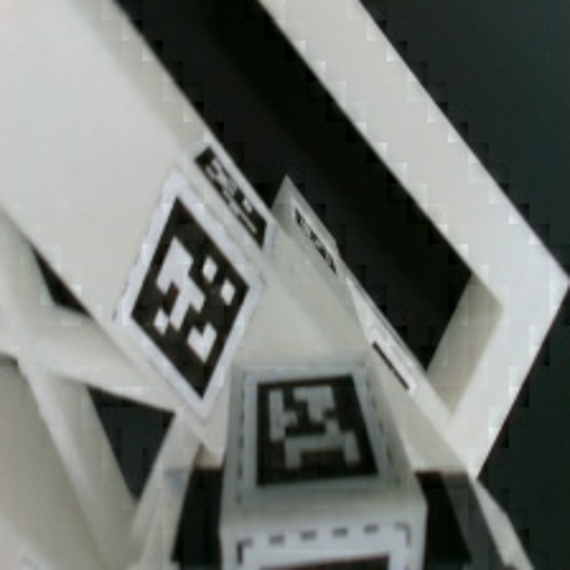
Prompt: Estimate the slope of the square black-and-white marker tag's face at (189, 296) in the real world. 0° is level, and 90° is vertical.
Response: 3 deg

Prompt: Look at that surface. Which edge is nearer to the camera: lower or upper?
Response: Upper

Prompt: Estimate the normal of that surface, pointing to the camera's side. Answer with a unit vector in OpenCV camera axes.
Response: x=-0.04, y=0.28, z=-0.96

